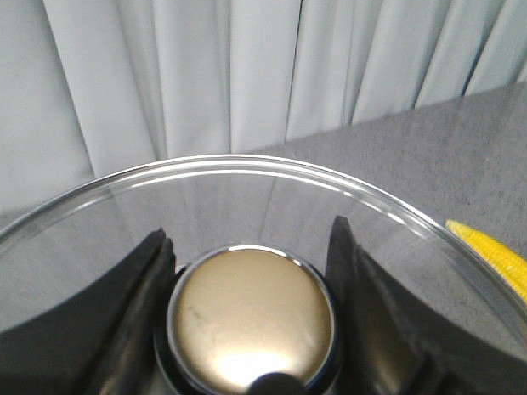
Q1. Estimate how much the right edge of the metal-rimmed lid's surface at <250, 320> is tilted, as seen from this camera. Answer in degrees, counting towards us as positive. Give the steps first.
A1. Normal (right, down, forward): (0.07, -0.72, -0.69)
Result: -3

